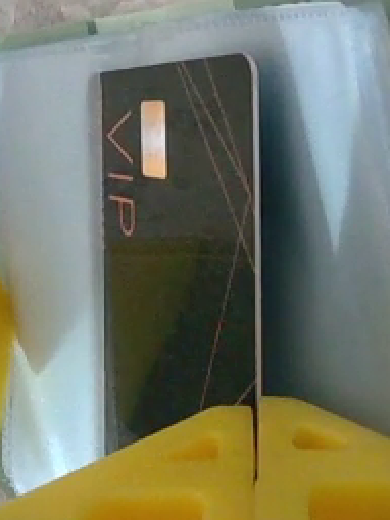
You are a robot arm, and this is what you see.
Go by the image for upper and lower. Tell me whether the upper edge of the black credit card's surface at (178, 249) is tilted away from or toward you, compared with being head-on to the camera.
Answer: Toward
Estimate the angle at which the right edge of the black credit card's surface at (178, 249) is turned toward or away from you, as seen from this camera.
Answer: Toward by 57°
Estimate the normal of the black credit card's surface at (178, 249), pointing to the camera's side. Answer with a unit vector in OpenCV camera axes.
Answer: x=-0.82, y=0.11, z=-0.56
